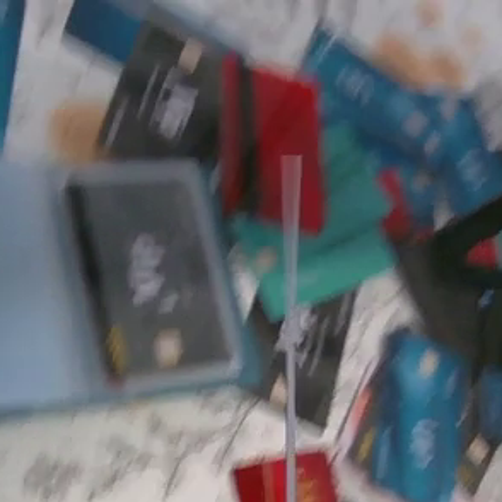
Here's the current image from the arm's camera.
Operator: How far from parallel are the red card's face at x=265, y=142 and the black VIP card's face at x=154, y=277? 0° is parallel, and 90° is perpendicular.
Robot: 5°
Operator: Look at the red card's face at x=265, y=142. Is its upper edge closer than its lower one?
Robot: no
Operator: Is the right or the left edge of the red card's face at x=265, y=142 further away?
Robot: right
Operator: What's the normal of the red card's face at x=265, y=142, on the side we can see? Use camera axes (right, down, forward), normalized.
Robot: [0.44, -0.42, -0.79]
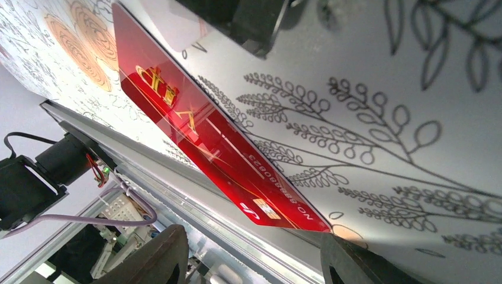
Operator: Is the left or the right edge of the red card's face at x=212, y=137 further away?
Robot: left
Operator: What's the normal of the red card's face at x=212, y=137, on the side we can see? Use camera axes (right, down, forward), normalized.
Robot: [-0.59, 0.64, -0.48]
